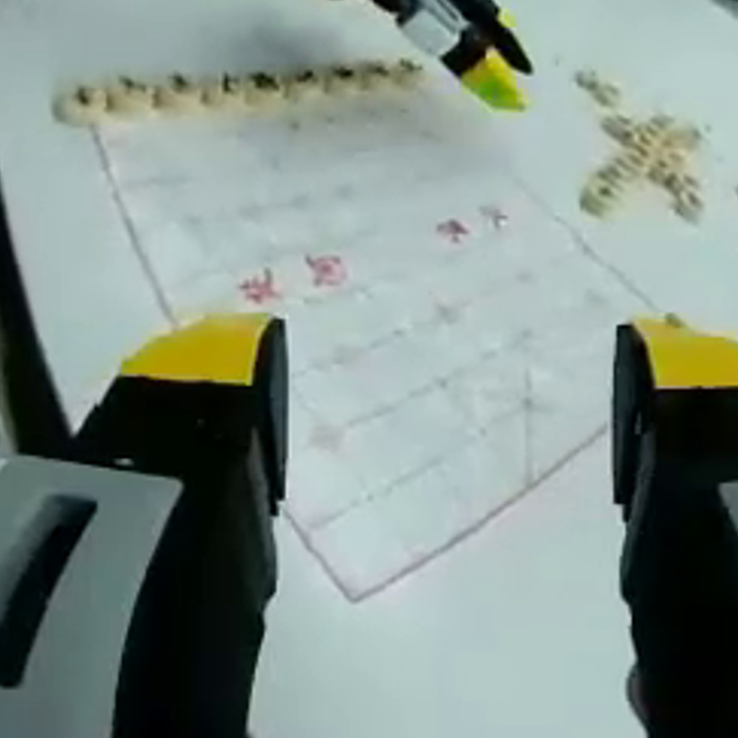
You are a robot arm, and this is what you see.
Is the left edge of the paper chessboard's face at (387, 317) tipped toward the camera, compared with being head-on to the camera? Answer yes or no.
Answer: Yes
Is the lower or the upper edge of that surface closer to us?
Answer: Lower
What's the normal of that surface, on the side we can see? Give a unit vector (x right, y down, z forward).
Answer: [0.27, -0.53, -0.81]
